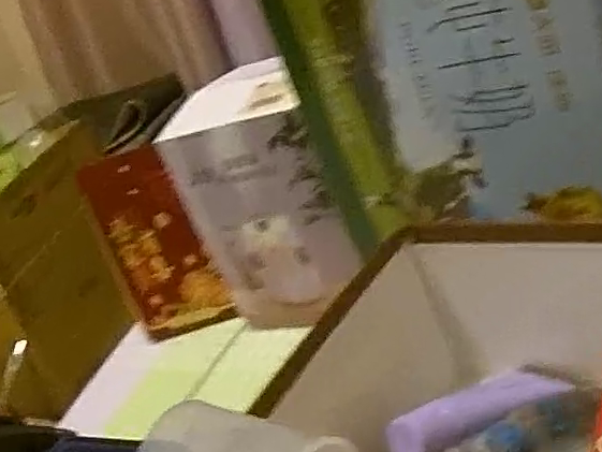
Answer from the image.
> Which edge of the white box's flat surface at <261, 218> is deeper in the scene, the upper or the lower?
the lower edge
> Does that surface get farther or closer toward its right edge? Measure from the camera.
closer
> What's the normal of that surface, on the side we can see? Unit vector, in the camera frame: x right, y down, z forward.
[-0.43, 0.55, -0.72]
